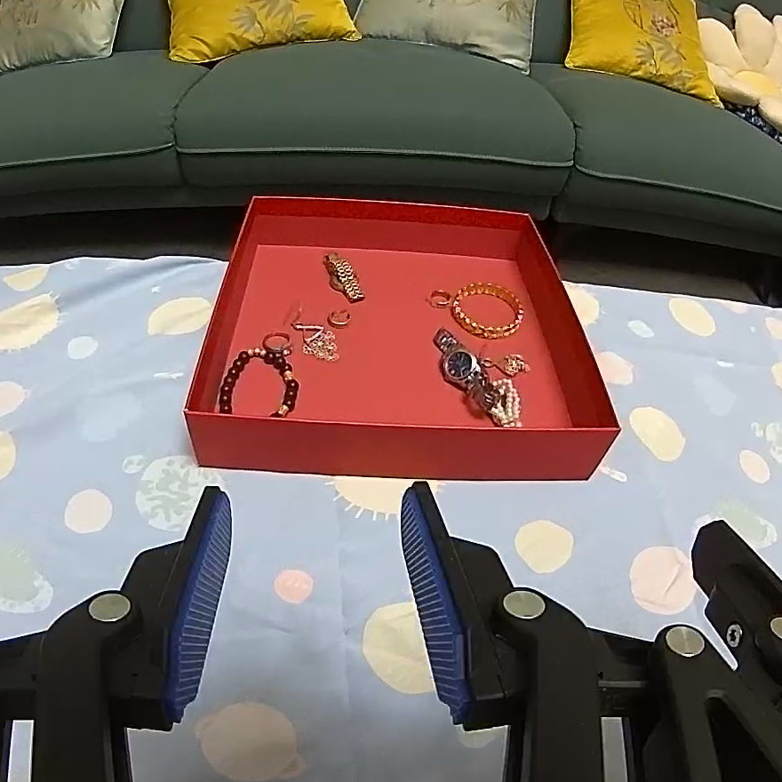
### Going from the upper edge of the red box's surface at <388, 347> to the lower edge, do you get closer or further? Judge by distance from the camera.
closer

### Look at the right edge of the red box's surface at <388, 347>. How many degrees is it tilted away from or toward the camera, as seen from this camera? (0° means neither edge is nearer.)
8 degrees away from the camera

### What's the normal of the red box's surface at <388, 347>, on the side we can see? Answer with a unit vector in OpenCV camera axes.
[0.10, -0.66, -0.74]

